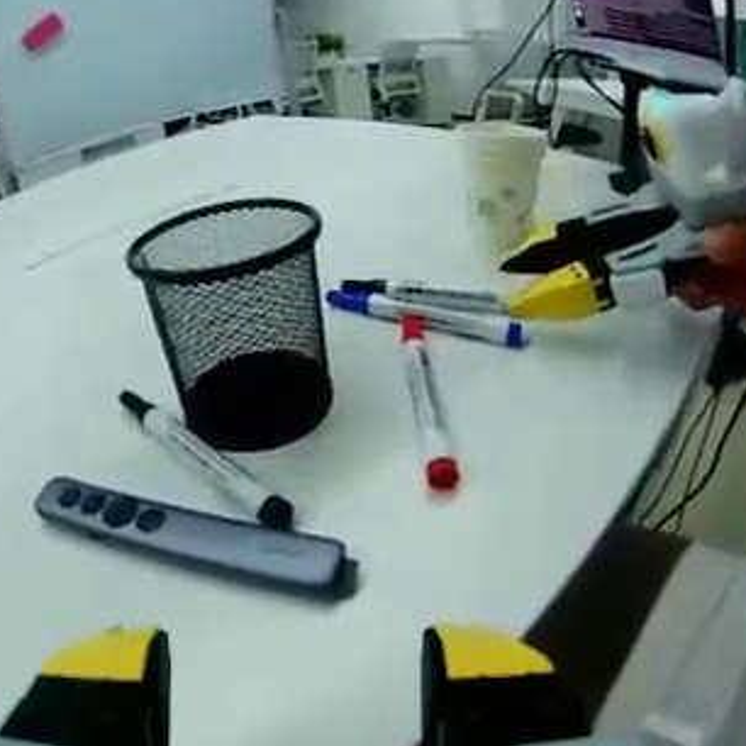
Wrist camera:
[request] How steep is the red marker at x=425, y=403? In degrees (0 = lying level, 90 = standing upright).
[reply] 0°.
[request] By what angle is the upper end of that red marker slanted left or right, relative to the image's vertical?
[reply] 13° left.
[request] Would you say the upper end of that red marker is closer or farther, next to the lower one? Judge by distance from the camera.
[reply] Farther.
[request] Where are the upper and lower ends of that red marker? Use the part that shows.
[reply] x=405, y=315 and x=444, y=490
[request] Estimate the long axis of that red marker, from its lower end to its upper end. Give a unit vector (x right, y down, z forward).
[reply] (-0.07, -0.60, 0.80)
